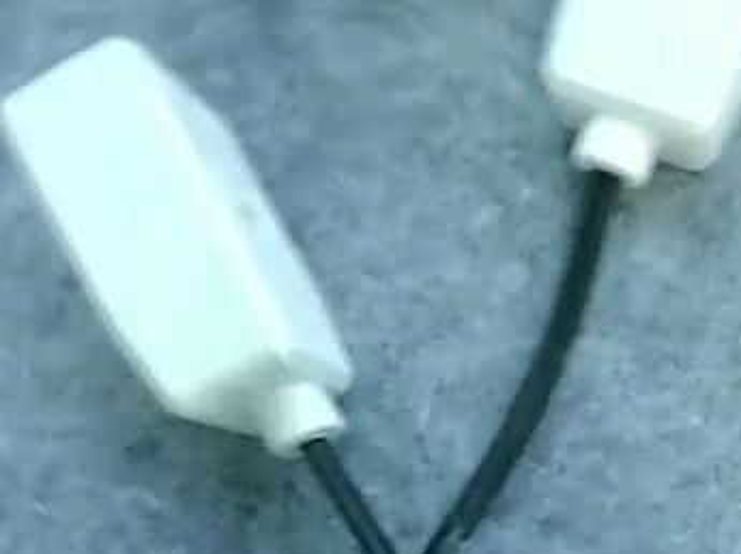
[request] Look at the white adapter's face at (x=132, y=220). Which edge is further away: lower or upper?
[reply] the upper edge
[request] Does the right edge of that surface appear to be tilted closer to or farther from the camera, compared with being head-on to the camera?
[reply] closer
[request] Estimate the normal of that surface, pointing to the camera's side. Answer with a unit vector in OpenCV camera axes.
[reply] [-0.26, -0.28, -0.92]
